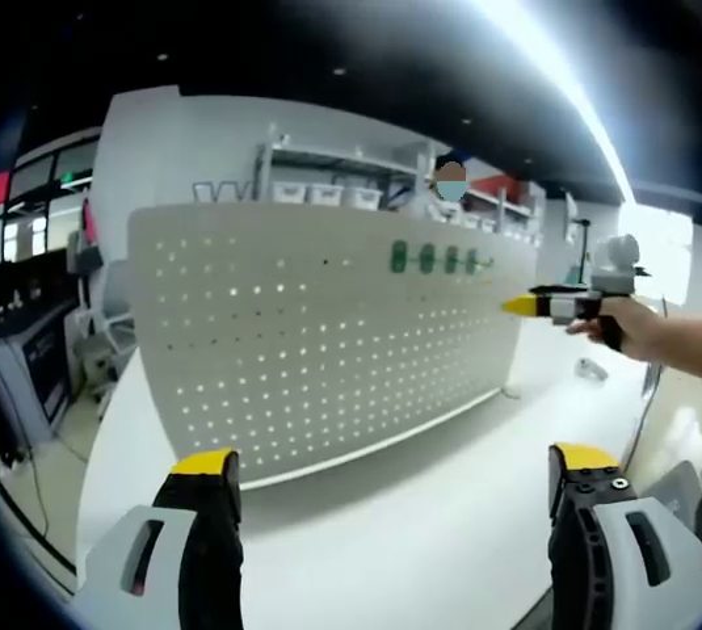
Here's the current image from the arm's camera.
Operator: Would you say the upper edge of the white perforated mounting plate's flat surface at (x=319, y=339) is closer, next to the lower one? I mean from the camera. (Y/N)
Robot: Y
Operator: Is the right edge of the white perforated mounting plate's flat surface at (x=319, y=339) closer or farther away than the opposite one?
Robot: Farther away
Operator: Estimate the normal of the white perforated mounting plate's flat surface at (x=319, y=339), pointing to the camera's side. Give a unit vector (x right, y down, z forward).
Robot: [0.47, 0.27, -0.84]
